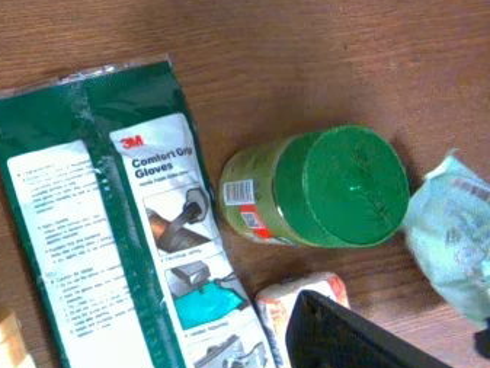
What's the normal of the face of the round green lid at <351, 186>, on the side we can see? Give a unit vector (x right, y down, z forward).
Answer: (0.56, -0.09, -0.82)
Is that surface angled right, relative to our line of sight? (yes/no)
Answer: yes
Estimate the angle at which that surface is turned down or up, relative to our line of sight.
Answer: 7 deg up
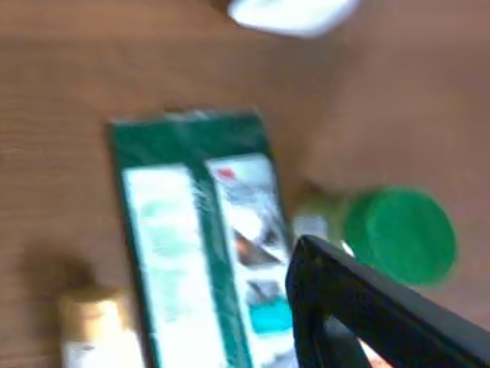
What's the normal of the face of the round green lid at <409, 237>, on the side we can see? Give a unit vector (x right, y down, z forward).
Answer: (0.52, -0.10, -0.85)
